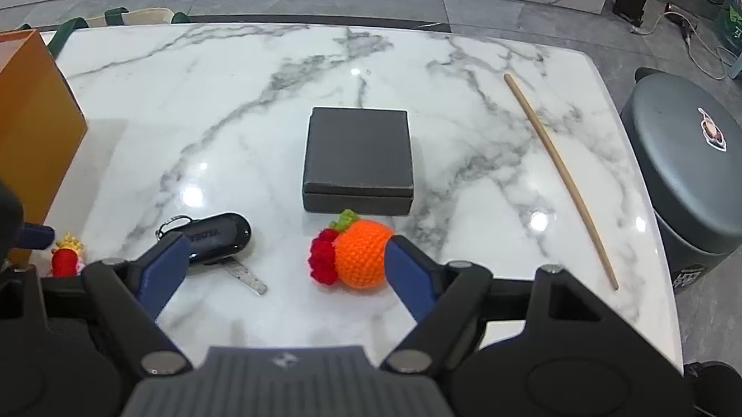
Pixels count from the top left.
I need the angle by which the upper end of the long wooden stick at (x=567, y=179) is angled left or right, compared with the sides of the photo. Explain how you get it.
Ends: upper (x=505, y=74); lower (x=616, y=289)
Result: left by 27°
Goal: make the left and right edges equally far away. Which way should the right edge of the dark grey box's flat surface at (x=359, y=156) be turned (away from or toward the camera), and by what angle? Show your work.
Normal (right, down, forward): [0.09, -0.51, -0.86]
Result: turn it toward the camera by 4°
